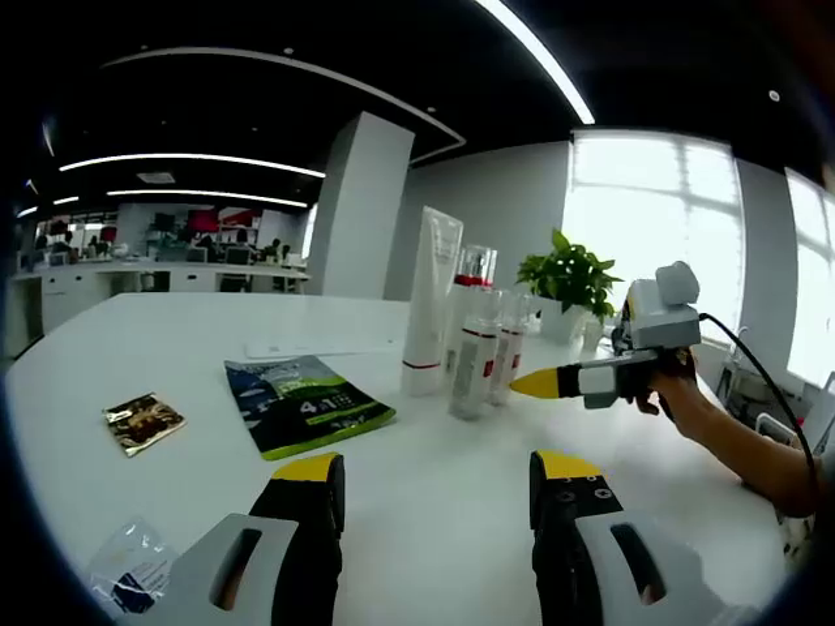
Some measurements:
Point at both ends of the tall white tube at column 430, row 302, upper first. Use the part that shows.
column 445, row 209 and column 416, row 395
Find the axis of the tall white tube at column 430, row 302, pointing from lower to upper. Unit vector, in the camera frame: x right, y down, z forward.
x=0.15, y=-0.98, z=-0.12
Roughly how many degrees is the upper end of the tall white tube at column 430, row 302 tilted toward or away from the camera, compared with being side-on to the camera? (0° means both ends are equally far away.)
toward by 5 degrees
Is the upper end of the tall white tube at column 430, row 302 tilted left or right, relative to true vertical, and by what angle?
left by 2 degrees
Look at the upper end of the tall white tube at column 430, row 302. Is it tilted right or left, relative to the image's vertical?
right
